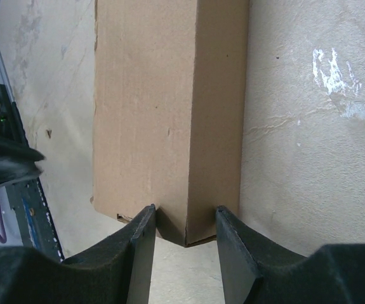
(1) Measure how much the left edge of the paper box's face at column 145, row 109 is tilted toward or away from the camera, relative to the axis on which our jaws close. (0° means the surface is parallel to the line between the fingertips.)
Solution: 43 degrees away
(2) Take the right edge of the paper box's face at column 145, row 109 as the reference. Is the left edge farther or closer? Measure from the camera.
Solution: farther
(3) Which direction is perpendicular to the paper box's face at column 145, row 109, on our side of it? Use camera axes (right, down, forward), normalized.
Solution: [-0.70, 0.00, -0.71]
